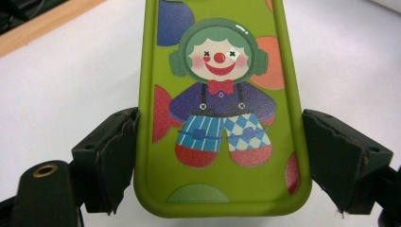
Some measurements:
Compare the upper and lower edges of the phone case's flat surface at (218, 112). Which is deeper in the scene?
Upper.
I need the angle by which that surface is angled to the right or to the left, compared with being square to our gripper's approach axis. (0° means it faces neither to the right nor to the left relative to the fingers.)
Right by 2°.
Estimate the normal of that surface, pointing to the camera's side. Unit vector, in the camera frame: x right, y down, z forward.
x=0.03, y=-0.29, z=-0.96
